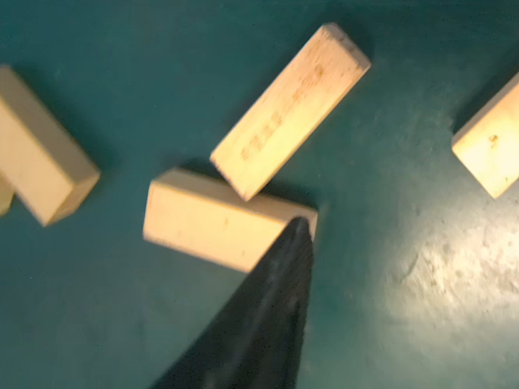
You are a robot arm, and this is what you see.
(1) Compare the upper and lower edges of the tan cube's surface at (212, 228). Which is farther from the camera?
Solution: lower
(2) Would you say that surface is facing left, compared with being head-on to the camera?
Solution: yes
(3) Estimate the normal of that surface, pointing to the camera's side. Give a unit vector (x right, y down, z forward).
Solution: x=-0.47, y=0.37, z=-0.80
